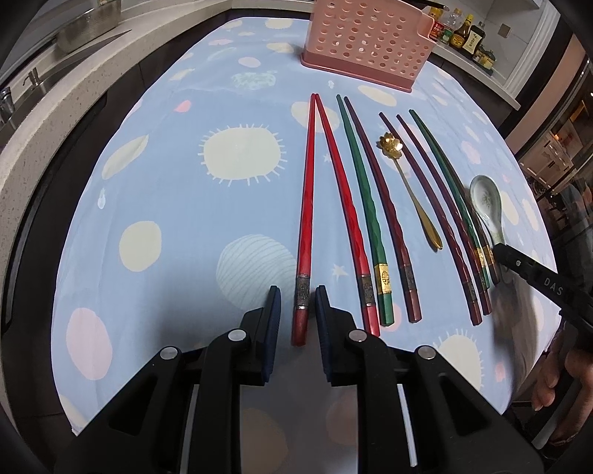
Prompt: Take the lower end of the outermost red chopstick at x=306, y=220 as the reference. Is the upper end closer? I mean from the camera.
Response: No

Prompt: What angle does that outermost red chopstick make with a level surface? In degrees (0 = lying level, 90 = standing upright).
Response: 0 degrees

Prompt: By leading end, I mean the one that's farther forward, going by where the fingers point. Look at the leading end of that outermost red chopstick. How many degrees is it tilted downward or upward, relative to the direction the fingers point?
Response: Upward by 48 degrees

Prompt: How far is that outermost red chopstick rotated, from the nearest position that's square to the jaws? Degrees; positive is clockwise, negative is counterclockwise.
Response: 5

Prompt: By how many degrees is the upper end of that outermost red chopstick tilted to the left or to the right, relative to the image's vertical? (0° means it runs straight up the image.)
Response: To the right by 3 degrees

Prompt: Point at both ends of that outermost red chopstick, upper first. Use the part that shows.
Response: x=312, y=94 and x=298, y=346

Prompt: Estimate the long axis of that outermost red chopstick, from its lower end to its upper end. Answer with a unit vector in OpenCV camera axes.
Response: (0.07, -0.90, 0.42)

